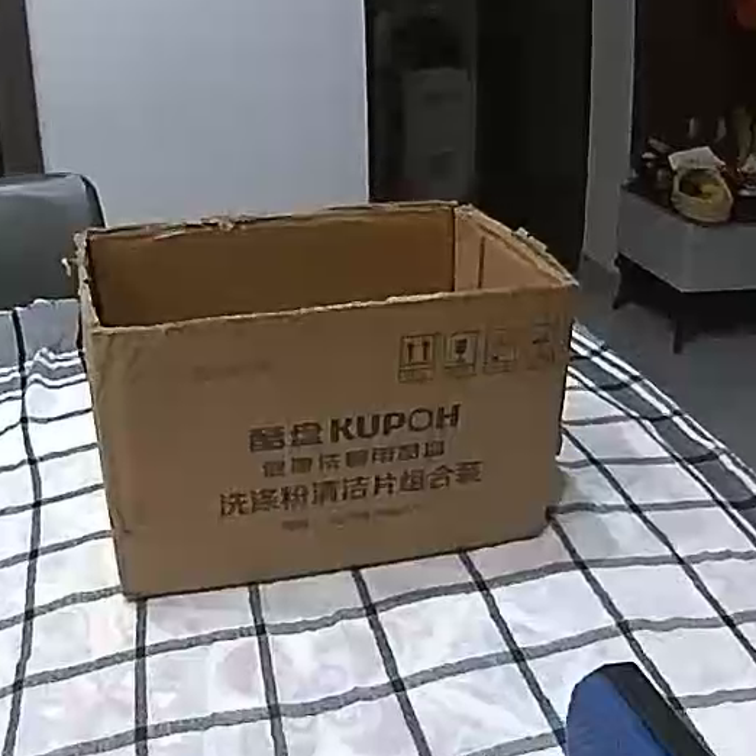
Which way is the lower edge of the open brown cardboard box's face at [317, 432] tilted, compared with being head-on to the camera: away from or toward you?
Away from me
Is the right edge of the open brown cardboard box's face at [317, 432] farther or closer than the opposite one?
Farther
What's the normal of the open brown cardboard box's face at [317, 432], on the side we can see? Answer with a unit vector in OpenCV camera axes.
x=0.30, y=0.46, z=-0.83
